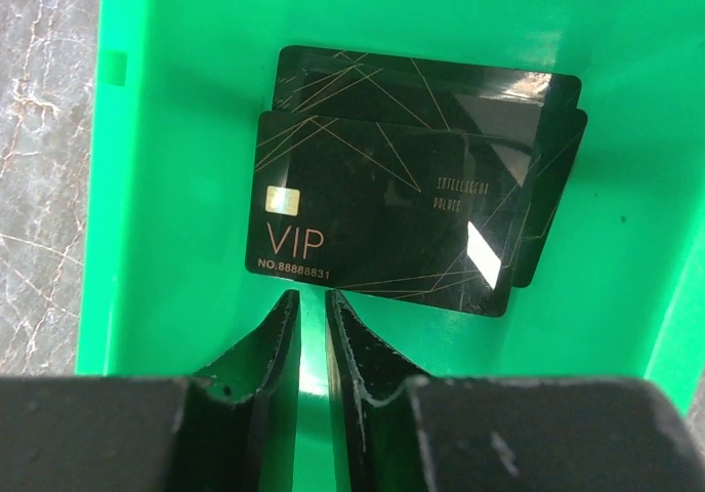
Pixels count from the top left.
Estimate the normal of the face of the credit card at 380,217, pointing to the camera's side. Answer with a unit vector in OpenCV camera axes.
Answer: [-0.15, 0.15, -0.98]
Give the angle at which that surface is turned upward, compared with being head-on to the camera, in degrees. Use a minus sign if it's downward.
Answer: -5
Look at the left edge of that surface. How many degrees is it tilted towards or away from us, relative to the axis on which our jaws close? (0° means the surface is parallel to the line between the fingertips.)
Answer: 13 deg away
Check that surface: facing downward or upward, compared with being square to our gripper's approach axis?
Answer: up
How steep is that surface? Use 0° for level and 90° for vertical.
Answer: 2 deg
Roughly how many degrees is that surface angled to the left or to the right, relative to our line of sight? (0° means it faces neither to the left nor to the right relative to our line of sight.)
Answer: 5 deg left
